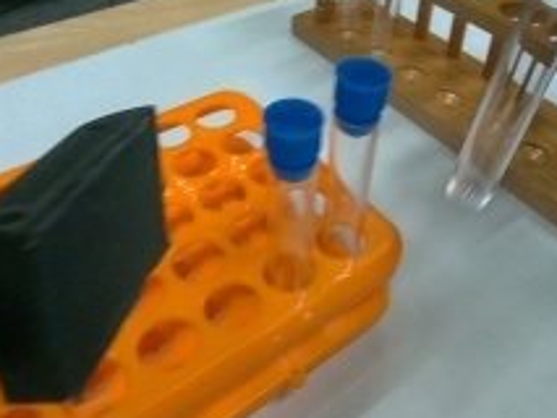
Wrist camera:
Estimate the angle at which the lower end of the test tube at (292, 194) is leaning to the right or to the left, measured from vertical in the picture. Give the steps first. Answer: Ends: lower (291, 291); upper (293, 100)
Result: 0 degrees
